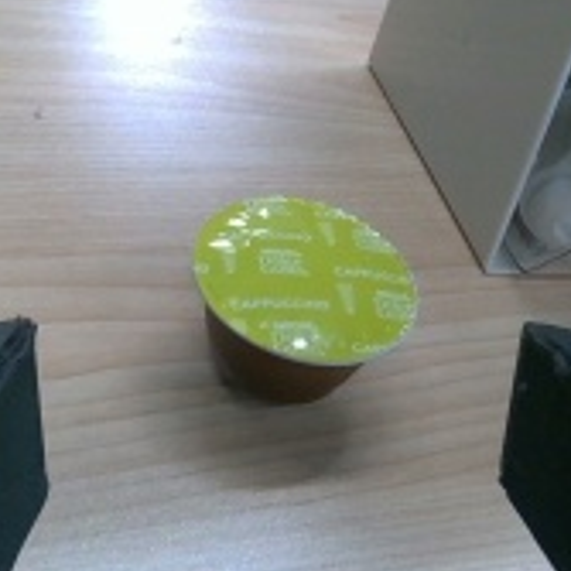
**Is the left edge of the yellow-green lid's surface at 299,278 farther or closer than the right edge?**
Closer.

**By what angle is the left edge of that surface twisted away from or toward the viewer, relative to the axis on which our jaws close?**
Toward by 10°.

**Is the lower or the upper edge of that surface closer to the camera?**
Lower.

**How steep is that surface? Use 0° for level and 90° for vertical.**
2°.

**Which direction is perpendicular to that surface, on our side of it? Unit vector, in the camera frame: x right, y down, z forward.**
[0.23, -0.68, -0.70]

